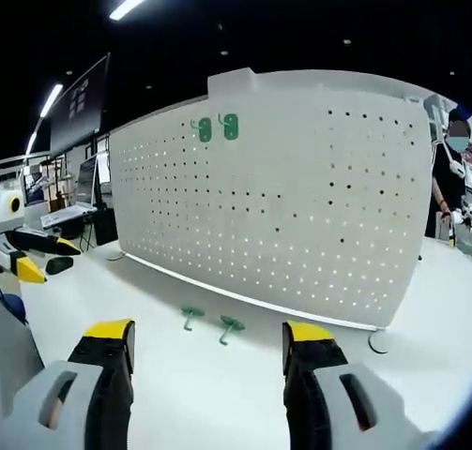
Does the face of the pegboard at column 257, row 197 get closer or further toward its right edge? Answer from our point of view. Closer.
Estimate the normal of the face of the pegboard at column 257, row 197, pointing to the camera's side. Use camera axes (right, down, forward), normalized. [-0.44, 0.25, -0.86]
